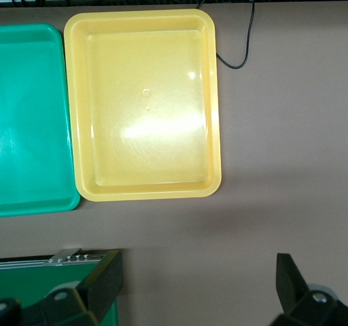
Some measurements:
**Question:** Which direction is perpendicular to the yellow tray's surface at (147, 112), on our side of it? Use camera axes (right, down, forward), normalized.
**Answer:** (-0.14, 0.07, -0.99)

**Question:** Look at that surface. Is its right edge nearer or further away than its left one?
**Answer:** nearer

